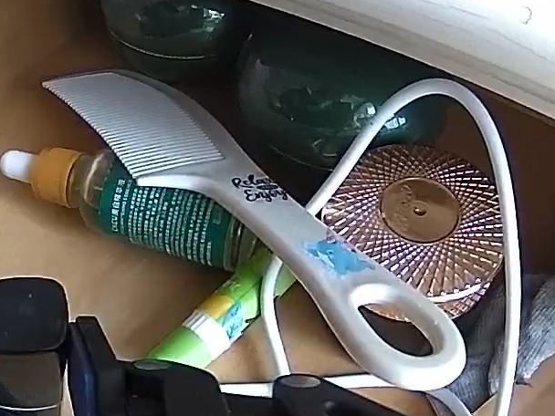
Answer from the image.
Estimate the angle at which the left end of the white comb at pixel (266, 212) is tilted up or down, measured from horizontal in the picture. Up by 39 degrees.
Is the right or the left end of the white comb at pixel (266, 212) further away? The left end.
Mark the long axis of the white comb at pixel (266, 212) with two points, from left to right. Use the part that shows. (65, 57) and (456, 375)
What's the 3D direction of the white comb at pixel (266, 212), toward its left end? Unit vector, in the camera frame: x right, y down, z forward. [-0.60, -0.46, 0.66]
